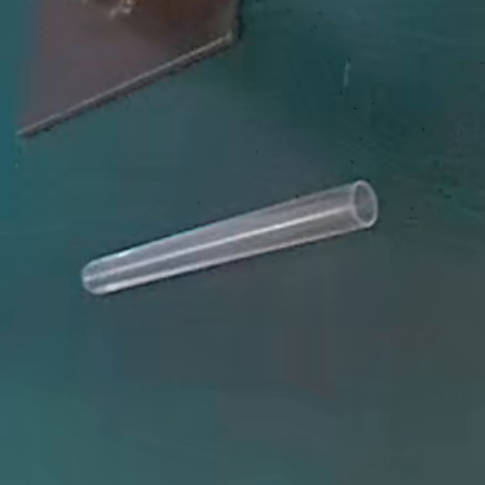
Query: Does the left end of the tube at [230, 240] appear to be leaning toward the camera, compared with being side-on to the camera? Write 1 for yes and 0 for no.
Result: 0
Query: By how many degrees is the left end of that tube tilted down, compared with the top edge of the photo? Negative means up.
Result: 15
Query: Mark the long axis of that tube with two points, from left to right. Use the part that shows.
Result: [81, 280] and [376, 200]
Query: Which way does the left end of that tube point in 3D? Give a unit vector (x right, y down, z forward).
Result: x=-0.72, y=0.19, z=0.67
